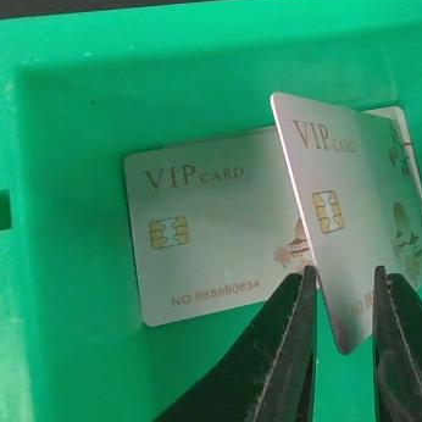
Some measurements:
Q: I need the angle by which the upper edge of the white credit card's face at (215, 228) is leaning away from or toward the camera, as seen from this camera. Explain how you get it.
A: Normal (right, down, forward): x=-0.05, y=-0.09, z=-0.99
Result: 3° away
